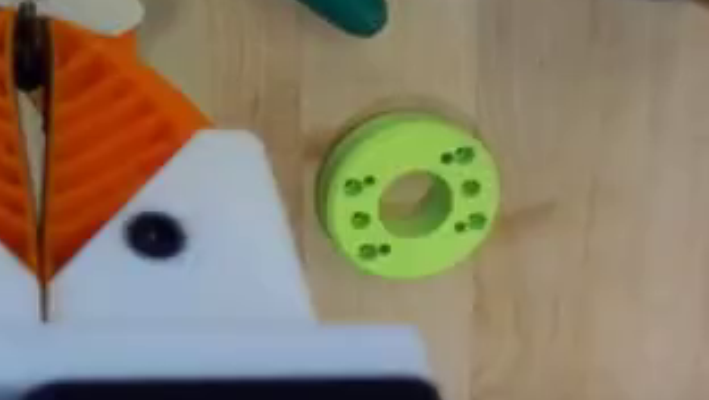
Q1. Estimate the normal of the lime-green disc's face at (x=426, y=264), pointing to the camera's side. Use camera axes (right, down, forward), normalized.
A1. [0.37, 0.43, -0.83]

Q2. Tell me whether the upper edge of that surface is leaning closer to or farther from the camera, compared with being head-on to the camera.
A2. closer

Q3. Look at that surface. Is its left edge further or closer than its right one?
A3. closer

